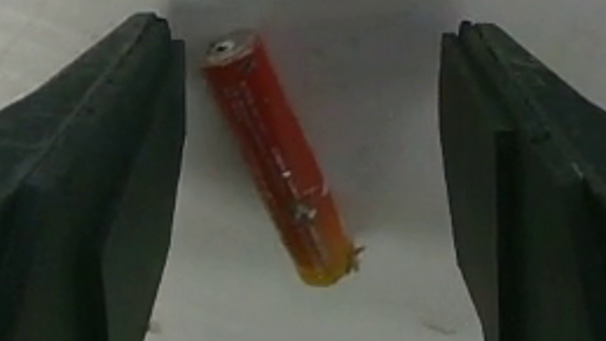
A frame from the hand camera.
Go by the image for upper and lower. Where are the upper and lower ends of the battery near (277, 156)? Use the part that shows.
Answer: (222, 37) and (336, 281)
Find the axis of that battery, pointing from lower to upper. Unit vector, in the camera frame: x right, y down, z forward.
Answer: x=-0.38, y=-0.79, z=-0.48
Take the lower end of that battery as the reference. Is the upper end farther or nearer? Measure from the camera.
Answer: nearer
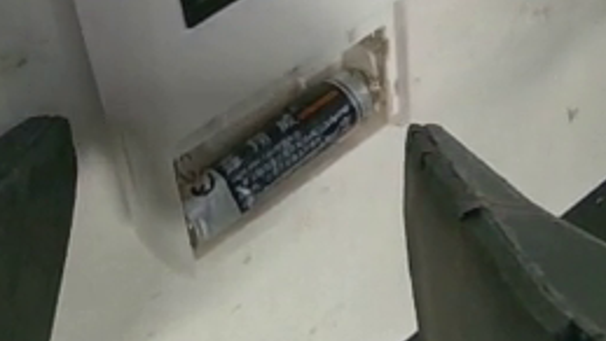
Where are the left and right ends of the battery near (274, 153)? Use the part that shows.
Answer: (181, 225) and (367, 81)
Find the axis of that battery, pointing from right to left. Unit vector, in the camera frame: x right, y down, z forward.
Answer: x=-0.67, y=0.54, z=-0.51
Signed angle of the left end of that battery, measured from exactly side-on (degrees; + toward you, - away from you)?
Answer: 31
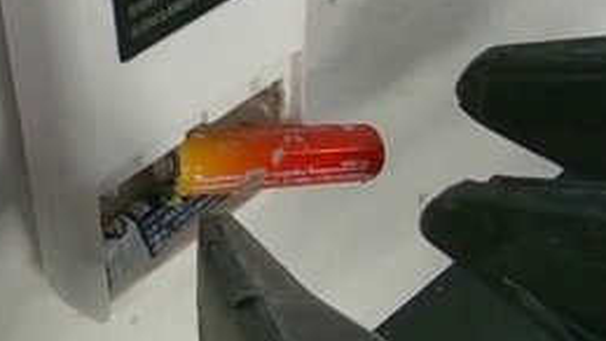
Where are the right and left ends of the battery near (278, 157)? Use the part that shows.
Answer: (384, 150) and (174, 163)
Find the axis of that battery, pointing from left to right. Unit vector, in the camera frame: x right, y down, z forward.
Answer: x=0.80, y=-0.06, z=0.59
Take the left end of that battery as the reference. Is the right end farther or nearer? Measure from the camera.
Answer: farther
